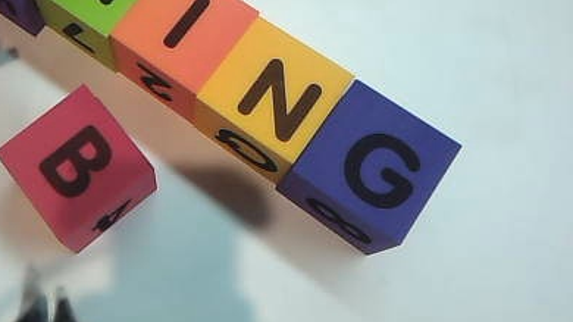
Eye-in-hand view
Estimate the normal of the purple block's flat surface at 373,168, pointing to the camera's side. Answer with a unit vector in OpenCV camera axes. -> (0.15, -0.21, -0.97)
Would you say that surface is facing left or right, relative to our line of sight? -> right
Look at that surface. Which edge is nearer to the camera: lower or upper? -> the lower edge
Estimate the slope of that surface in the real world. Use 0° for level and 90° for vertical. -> 0 degrees
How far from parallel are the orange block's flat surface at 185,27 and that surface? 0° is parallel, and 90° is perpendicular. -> 0 degrees
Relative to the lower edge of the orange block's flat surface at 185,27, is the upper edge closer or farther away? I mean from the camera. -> farther away
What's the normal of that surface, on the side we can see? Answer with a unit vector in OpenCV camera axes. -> (0.16, -0.21, -0.97)
